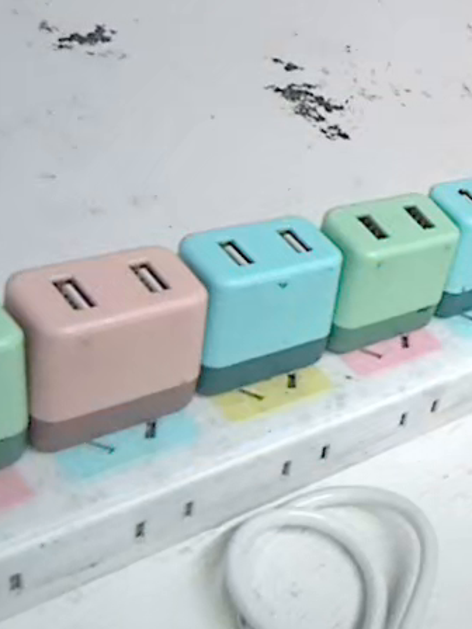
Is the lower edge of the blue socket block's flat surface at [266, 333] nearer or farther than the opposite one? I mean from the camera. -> Farther
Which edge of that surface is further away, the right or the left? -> Right
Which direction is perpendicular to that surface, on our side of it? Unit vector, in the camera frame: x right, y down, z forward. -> x=0.48, y=0.60, z=-0.63
